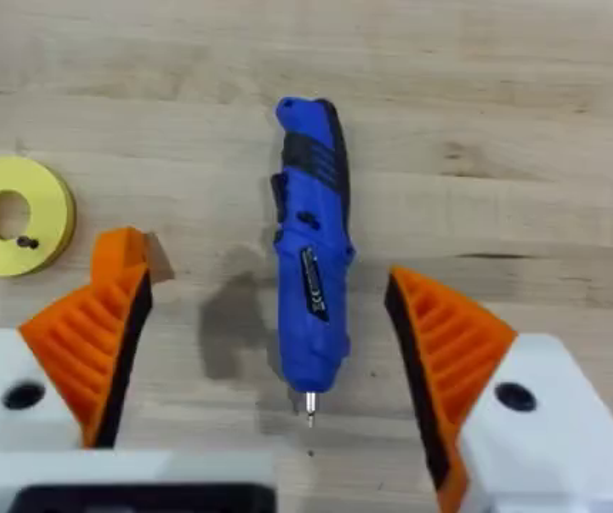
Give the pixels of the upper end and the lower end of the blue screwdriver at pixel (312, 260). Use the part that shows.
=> (311, 96) and (312, 426)
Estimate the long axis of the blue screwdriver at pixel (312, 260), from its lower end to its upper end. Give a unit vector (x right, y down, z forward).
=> (0.00, -0.99, 0.12)
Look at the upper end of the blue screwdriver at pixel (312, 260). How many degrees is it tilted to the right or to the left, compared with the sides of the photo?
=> 0°.
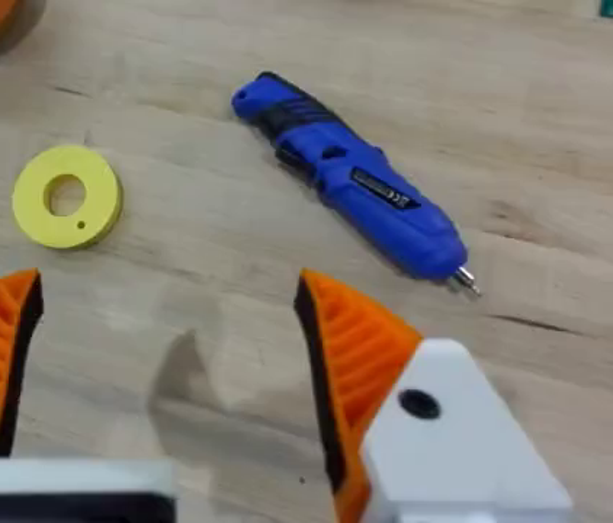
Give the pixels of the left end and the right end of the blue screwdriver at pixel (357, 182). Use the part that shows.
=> (248, 79) and (476, 296)
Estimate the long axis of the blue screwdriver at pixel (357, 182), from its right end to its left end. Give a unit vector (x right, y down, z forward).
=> (-0.67, -0.74, 0.10)
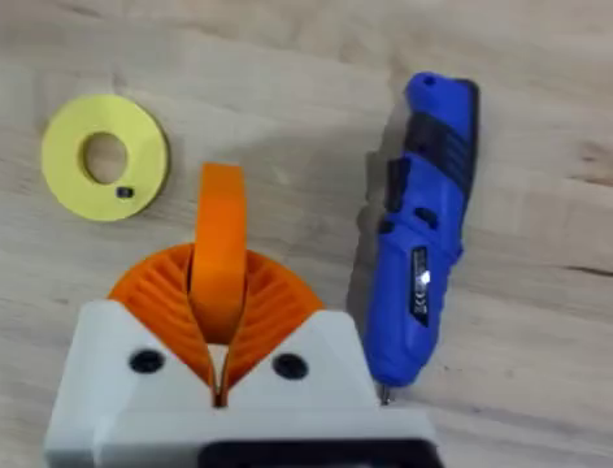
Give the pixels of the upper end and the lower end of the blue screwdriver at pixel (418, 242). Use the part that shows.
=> (451, 74) and (386, 404)
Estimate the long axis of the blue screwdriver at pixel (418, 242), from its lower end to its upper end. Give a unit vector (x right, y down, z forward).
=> (0.18, -0.98, -0.04)
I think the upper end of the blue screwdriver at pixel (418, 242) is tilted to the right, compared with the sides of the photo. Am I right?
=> Yes.
